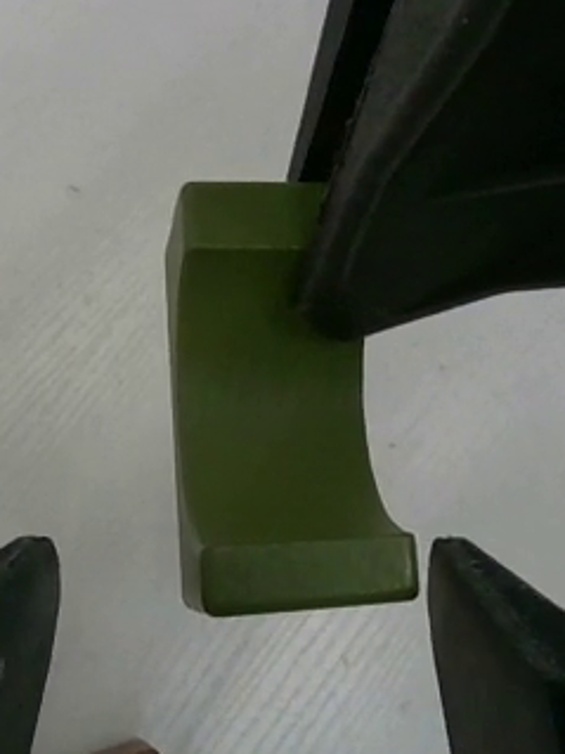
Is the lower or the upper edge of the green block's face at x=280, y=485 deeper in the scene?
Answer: the upper edge
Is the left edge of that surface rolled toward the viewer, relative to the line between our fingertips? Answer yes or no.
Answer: yes
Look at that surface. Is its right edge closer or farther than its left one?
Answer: farther
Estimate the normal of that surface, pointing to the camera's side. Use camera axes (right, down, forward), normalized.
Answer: x=0.24, y=-0.35, z=-0.91
